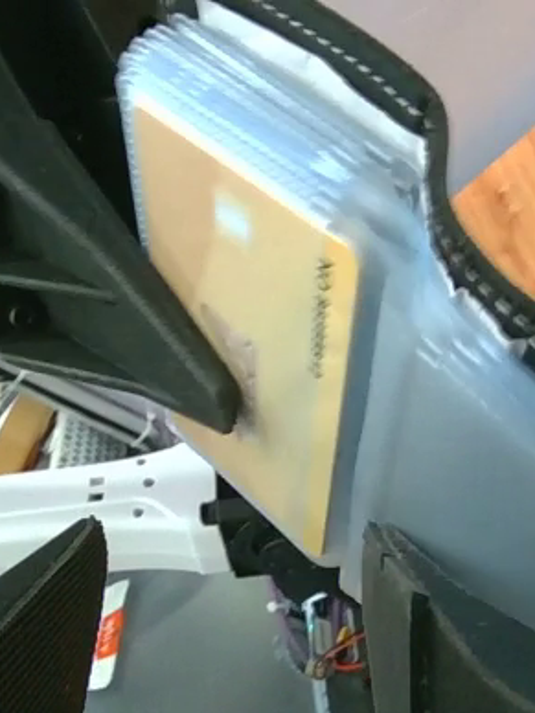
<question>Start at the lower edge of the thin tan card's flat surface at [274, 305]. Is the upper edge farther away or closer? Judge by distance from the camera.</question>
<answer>Closer</answer>
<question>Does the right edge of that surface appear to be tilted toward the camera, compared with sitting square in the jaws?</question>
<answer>Yes</answer>
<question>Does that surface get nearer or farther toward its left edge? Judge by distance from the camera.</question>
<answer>Farther</answer>
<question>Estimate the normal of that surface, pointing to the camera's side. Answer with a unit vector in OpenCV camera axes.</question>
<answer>[-0.72, 0.48, -0.50]</answer>
